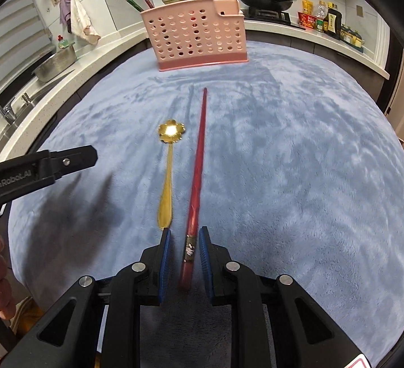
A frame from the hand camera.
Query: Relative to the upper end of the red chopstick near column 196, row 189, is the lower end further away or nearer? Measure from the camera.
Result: nearer
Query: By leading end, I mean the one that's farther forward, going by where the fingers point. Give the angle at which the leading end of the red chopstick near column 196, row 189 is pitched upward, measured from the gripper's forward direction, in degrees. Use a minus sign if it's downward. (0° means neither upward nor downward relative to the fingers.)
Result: 47
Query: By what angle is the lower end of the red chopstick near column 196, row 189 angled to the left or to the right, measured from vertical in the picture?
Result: left by 6°
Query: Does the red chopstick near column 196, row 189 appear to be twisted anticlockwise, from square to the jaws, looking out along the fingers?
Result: no
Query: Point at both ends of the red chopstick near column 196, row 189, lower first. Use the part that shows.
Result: column 184, row 290 and column 205, row 87
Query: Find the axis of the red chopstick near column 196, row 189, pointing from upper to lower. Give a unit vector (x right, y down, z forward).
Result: (-0.07, 0.86, -0.51)
